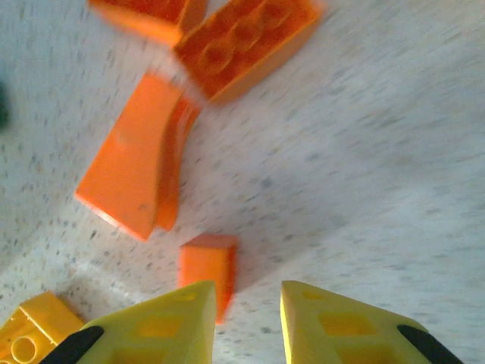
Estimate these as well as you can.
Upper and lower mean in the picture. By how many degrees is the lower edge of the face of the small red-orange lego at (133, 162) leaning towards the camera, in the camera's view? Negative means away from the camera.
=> 5
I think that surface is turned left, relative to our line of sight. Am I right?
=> yes
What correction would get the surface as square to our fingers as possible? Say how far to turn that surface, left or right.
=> turn it 6° right
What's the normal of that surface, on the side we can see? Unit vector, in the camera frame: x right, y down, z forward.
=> (-0.10, -0.03, -0.99)
